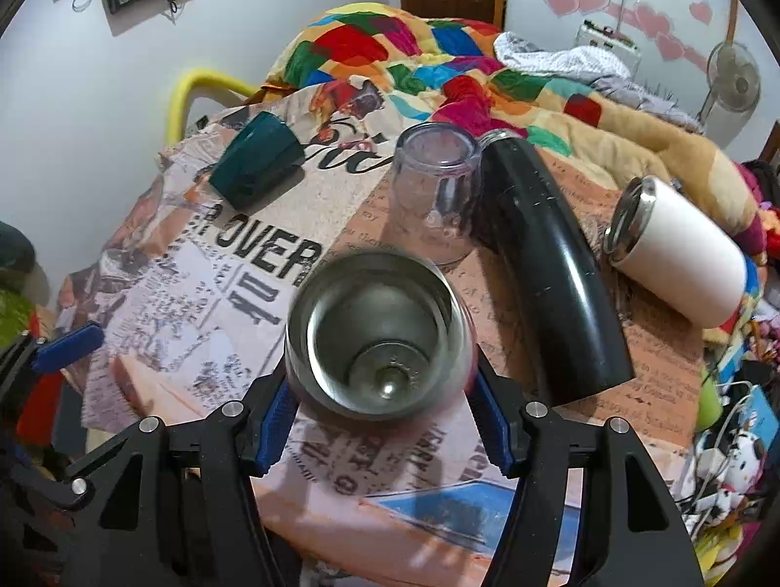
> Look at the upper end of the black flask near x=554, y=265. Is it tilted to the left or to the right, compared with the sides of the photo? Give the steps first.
Ends: upper x=494, y=141; lower x=591, y=396
Result: To the left
